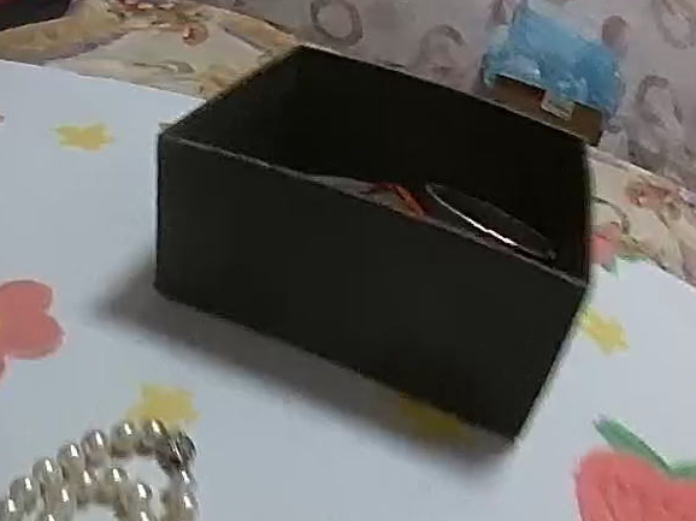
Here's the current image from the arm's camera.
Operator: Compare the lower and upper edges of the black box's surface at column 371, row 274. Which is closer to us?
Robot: Upper.
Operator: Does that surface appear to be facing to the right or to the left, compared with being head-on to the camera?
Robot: Left.
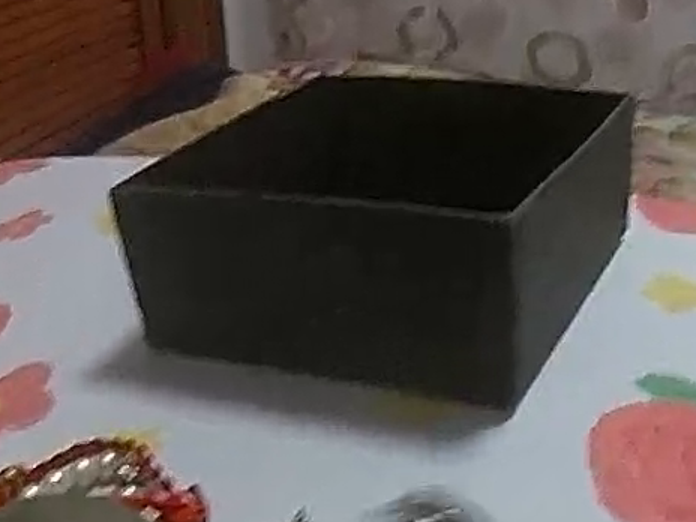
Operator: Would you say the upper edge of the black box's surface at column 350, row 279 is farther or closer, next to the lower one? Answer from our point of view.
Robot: Closer.
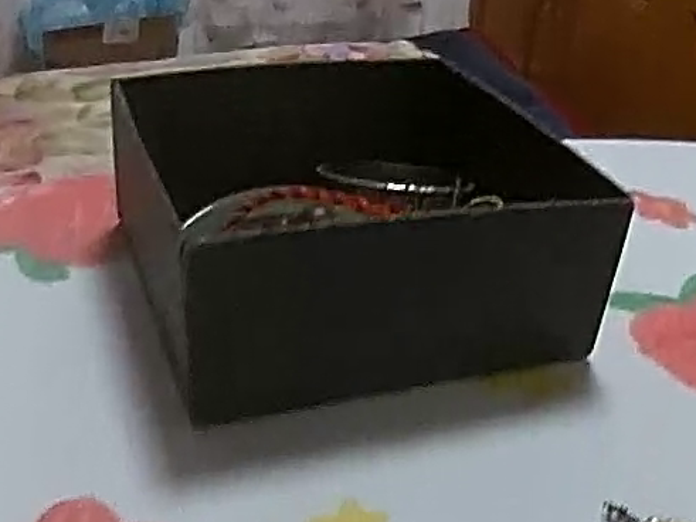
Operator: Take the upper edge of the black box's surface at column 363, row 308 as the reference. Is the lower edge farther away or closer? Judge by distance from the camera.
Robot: Farther away.
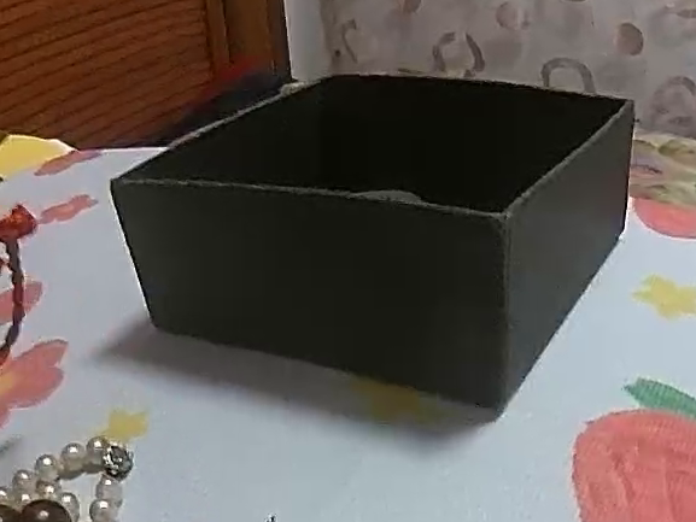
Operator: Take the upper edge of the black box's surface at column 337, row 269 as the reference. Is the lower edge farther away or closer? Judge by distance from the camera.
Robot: Farther away.
